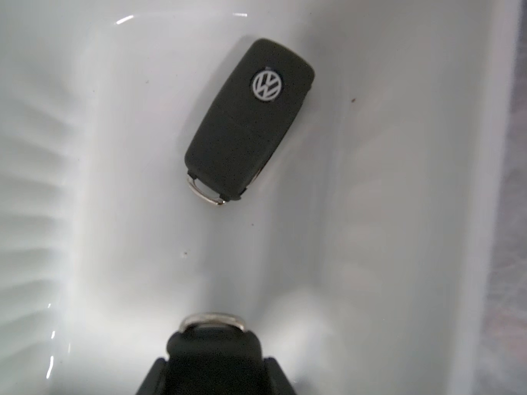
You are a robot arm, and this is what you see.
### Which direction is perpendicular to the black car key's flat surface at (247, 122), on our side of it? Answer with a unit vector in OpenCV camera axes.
x=0.07, y=-0.10, z=-0.99

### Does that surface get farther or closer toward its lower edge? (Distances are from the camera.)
Closer.

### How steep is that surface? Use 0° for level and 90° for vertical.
1 degree.

